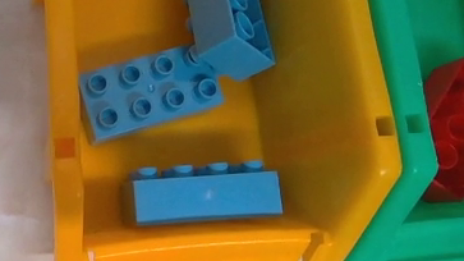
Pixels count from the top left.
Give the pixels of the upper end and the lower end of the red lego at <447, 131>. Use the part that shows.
<443, 61> and <452, 202>
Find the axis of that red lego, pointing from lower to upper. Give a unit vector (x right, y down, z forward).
[0.03, -0.96, 0.27]
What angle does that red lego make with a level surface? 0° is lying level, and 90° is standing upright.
3°.
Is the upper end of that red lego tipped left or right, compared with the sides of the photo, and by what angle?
4° left.
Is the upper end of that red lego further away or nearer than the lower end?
Further away.
